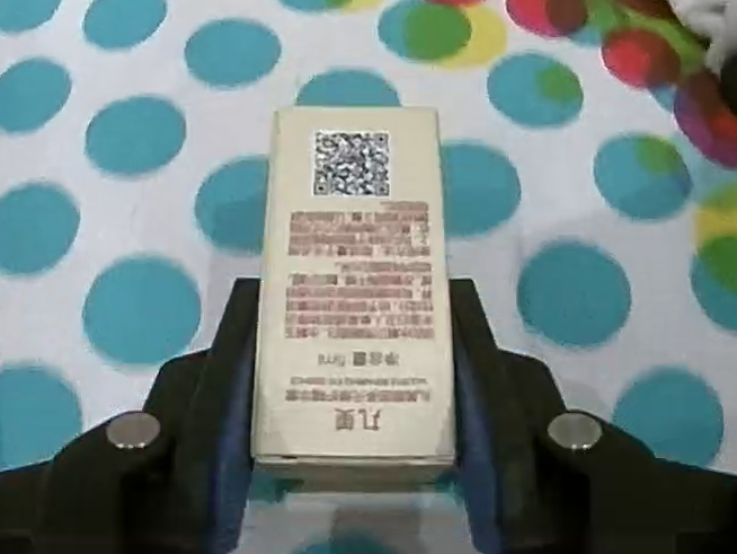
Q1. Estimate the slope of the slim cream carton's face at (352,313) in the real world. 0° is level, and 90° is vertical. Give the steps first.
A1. Normal (right, down, forward): (0.05, -0.35, -0.93)
Up: (0.02, -0.43, -0.90)
Result: 5°.

